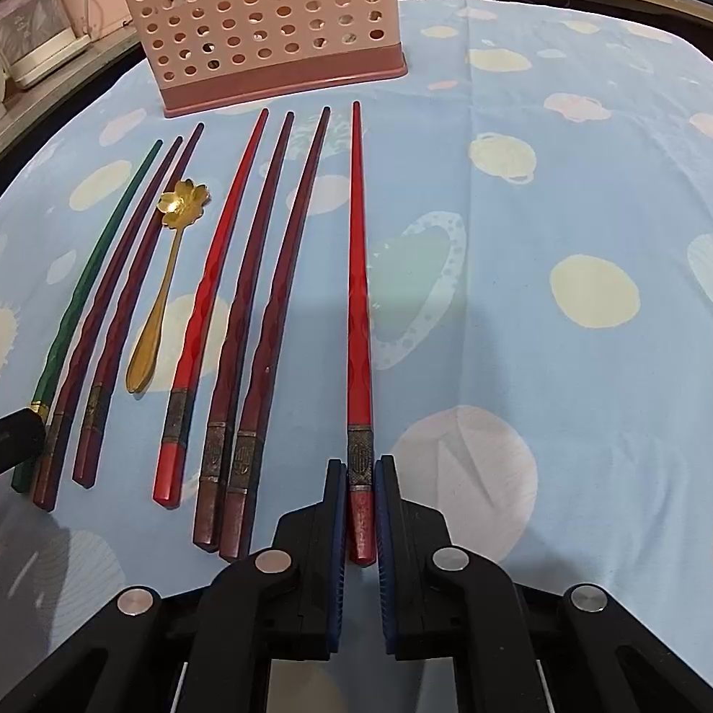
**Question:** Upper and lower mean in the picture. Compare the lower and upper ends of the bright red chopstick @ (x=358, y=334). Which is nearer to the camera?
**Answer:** Lower

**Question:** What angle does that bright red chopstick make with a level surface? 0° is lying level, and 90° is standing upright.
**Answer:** 0°

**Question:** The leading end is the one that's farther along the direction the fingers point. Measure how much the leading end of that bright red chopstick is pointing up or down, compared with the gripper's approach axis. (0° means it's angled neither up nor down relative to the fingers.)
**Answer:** Up by 44°

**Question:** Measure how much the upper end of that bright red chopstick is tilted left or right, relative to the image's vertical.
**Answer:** Left by 1°

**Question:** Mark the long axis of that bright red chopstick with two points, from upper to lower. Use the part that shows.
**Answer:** (x=356, y=102) and (x=361, y=567)

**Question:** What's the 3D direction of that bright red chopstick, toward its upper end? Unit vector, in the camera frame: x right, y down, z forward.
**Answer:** x=-0.01, y=-0.85, z=0.53

